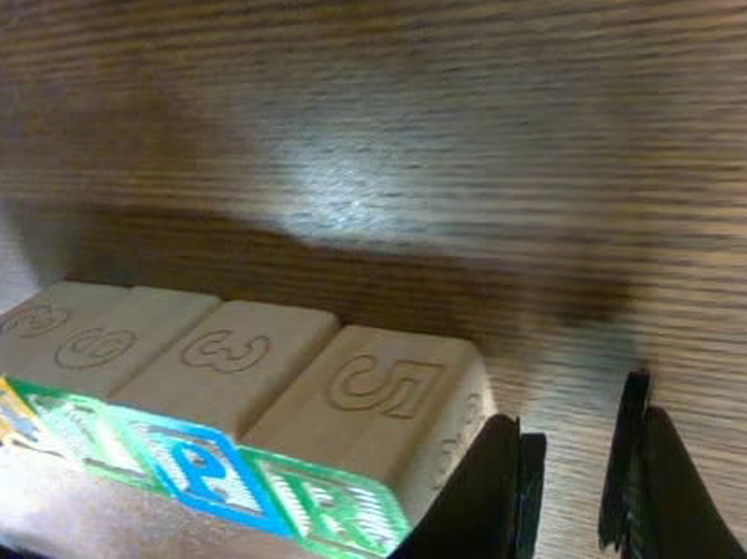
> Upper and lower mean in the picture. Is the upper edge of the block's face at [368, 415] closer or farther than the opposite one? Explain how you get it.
Normal (right, down, forward): (-0.28, -0.79, -0.55)
Result: farther
